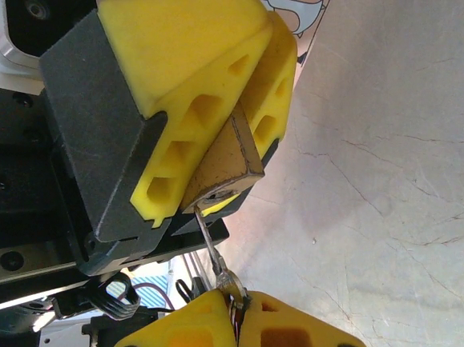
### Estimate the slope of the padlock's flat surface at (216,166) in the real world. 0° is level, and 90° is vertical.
38 degrees

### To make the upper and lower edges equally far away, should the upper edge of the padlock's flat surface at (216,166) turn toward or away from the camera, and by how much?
Turn it 2 degrees toward the camera

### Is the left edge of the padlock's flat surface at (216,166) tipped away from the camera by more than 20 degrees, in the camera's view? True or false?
True

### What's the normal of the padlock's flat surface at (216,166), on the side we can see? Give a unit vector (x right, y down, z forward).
x=-0.51, y=-0.02, z=-0.86

